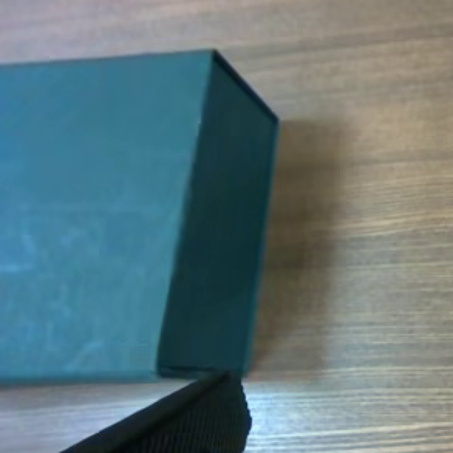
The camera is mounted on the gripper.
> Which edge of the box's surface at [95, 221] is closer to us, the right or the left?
right
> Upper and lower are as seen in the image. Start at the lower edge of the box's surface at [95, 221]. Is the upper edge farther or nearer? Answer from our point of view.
farther
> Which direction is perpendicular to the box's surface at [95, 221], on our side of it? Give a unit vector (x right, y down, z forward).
[-0.51, -0.30, -0.81]
